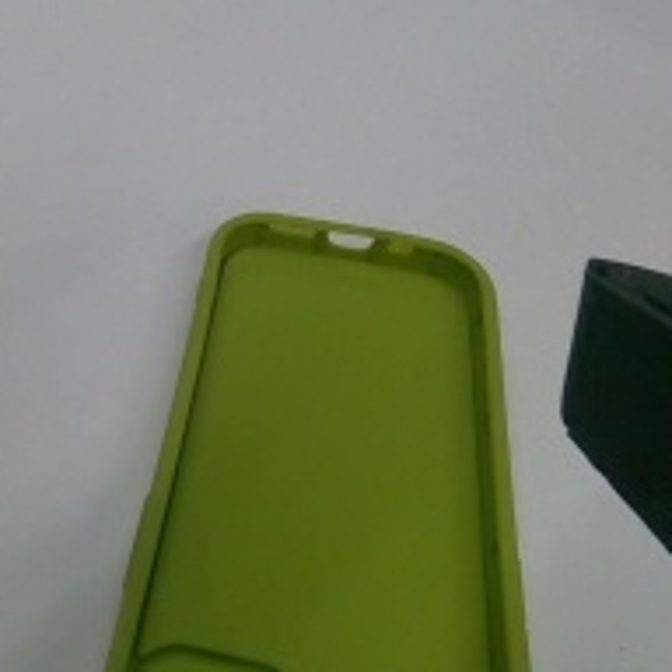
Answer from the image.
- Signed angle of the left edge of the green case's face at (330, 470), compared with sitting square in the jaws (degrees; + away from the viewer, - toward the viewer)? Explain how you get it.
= Normal (right, down, forward): (0.21, -0.58, -0.79)
Line between the fingertips: (0.97, -0.01, 0.23)
Result: -2
